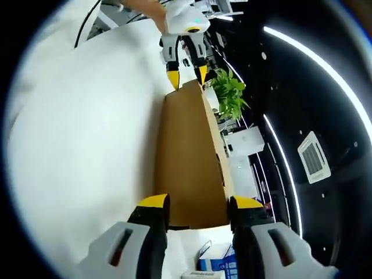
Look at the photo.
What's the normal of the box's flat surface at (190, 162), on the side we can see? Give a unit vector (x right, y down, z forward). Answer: x=-0.52, y=-0.52, z=-0.68
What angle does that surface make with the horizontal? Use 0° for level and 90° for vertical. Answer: 86°
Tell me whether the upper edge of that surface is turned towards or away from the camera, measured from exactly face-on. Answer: away from the camera
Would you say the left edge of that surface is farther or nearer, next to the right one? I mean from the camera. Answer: farther
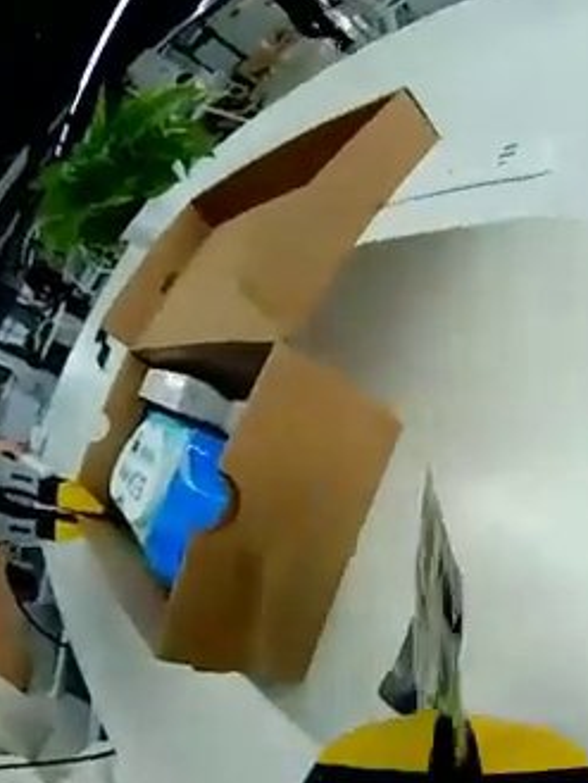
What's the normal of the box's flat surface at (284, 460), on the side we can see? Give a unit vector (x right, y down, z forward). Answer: x=0.55, y=0.11, z=-0.83
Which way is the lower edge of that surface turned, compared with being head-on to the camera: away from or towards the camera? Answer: away from the camera
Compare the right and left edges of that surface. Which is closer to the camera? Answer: the left edge
